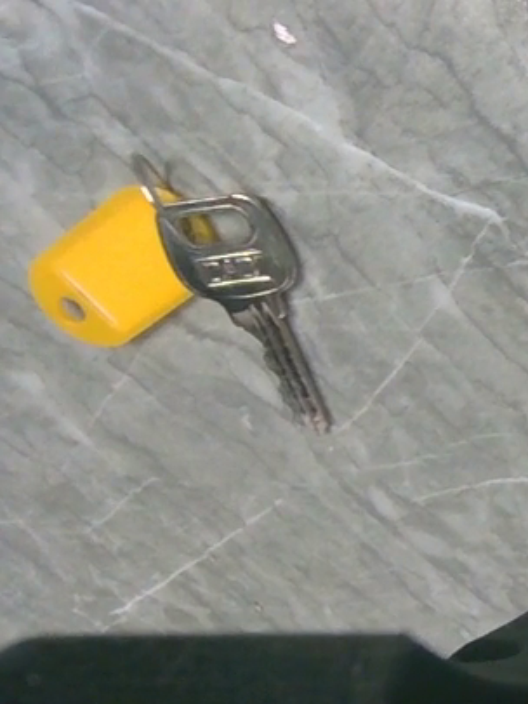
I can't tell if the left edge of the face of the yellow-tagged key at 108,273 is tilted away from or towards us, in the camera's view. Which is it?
Away from us.
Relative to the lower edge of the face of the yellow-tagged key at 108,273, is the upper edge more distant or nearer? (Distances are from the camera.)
Nearer.
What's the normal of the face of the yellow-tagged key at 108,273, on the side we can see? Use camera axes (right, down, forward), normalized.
x=-0.59, y=0.43, z=-0.68
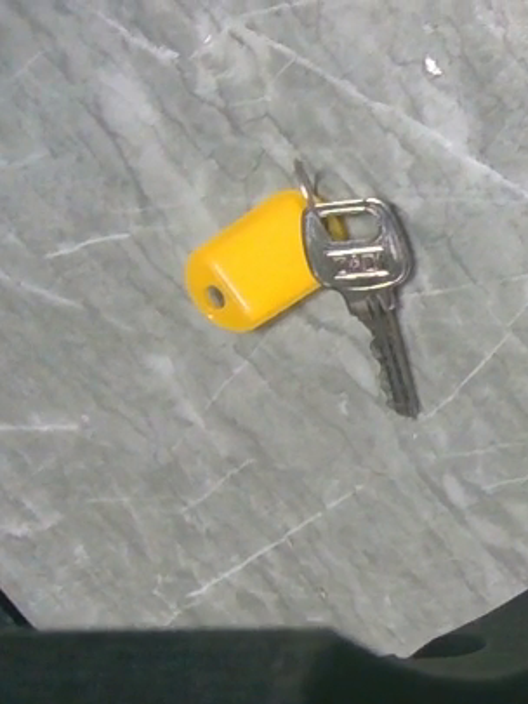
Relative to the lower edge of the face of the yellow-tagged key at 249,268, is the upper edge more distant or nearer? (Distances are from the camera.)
Nearer.
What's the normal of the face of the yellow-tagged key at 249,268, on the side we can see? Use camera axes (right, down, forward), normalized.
x=-0.66, y=0.30, z=-0.69
